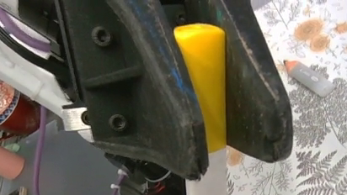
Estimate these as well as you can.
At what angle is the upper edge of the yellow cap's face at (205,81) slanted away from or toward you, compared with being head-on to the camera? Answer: Toward by 15 degrees
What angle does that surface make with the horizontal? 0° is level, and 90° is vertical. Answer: 70 degrees
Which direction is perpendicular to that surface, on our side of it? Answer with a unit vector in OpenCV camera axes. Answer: x=0.07, y=0.30, z=-0.95
